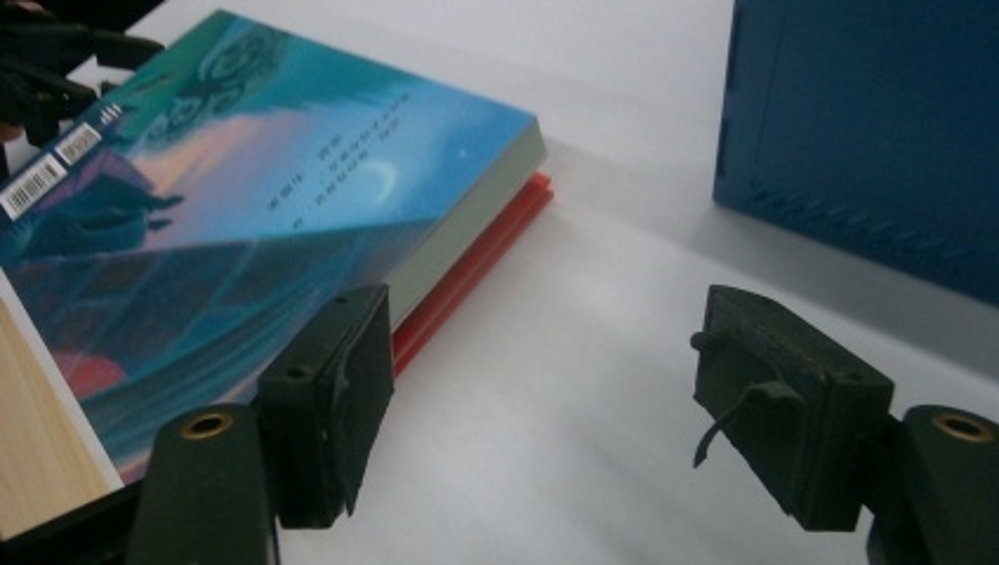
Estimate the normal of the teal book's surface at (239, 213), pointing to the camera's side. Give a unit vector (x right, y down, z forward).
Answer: x=-0.28, y=-0.49, z=-0.83
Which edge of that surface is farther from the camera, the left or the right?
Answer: left
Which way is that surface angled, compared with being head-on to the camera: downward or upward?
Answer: up
